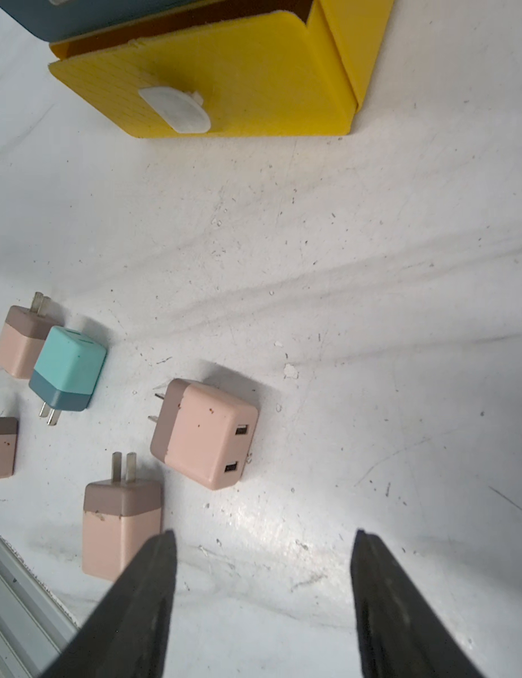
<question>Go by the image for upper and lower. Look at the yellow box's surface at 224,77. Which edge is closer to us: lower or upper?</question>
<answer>The upper edge</answer>
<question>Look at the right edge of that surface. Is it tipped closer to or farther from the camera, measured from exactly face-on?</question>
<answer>Closer to the camera</answer>
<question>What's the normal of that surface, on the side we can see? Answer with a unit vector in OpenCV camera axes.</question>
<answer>[-0.28, 0.96, -0.03]</answer>
